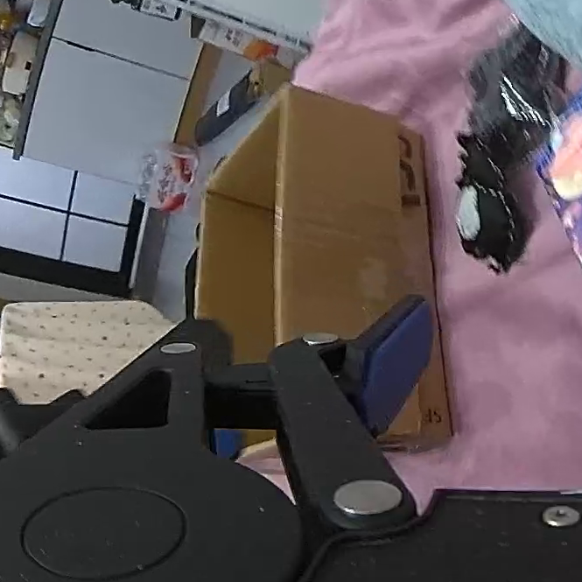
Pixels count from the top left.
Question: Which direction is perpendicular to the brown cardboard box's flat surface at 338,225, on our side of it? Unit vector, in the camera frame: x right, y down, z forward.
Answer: x=0.35, y=-0.30, z=-0.89

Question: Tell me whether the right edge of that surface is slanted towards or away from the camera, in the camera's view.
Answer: Away from the camera.

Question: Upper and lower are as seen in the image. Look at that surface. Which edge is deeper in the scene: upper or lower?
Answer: The upper edge.

